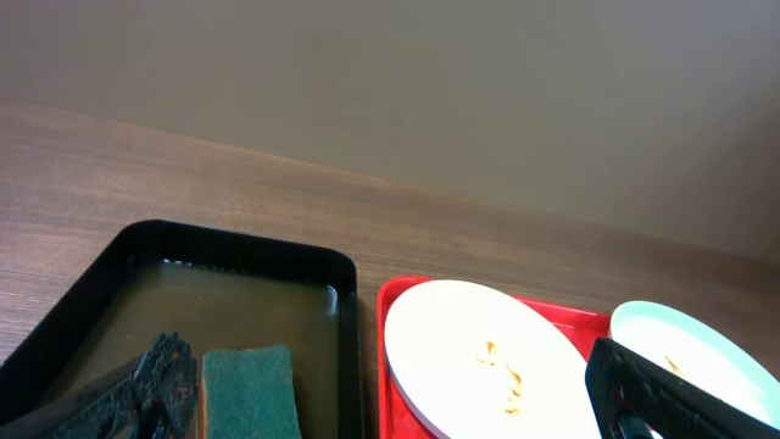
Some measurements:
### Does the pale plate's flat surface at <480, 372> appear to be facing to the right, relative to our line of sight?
Yes.

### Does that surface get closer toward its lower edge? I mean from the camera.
Yes.

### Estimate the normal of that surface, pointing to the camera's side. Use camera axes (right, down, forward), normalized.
[0.26, -0.83, -0.50]

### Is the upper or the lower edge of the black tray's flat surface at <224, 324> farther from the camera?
Upper.

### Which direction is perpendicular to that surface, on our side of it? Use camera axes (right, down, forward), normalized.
[0.27, -0.84, -0.48]

